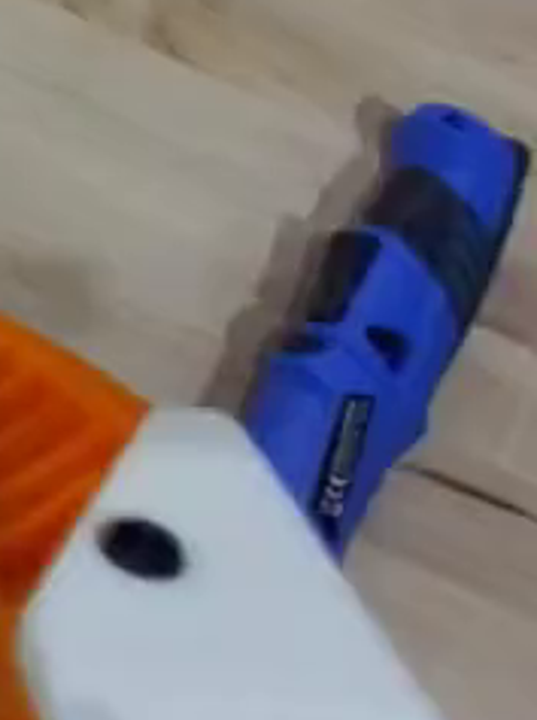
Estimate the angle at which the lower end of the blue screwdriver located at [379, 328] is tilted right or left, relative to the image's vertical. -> Left by 27 degrees.
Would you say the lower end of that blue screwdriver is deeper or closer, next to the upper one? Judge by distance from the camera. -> Closer.
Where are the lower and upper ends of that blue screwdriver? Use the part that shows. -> [279, 527] and [486, 115]
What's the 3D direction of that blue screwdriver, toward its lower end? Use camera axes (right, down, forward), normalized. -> (-0.40, 0.88, -0.25)
